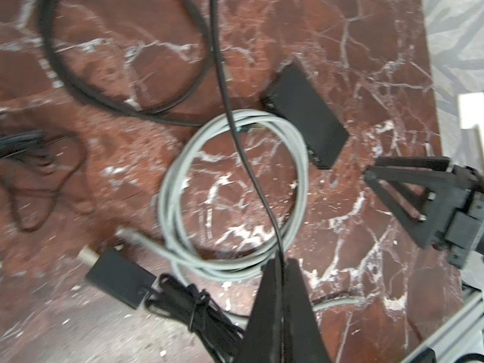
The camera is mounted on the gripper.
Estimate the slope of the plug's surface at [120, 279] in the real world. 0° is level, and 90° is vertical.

18°

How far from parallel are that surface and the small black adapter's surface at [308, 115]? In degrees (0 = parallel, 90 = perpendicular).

17°

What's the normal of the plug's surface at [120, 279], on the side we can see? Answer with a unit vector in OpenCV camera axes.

(0.37, -0.24, -0.90)

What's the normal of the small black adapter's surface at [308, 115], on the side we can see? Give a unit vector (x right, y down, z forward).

(0.41, 0.06, -0.91)

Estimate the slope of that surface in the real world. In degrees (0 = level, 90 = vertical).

1°

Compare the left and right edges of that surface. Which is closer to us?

The left edge

